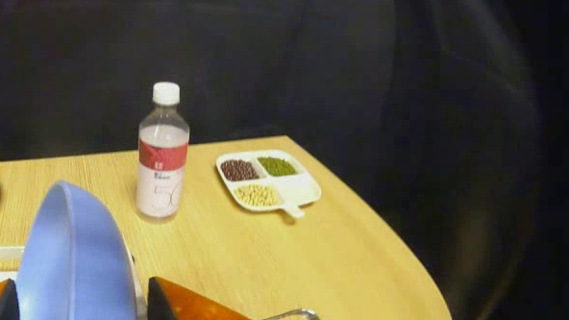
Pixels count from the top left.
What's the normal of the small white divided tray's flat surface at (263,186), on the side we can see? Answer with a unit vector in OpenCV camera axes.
[0.21, -0.83, -0.51]
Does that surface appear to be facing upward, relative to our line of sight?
yes
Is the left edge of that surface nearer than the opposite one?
yes
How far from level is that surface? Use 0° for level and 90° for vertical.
5°
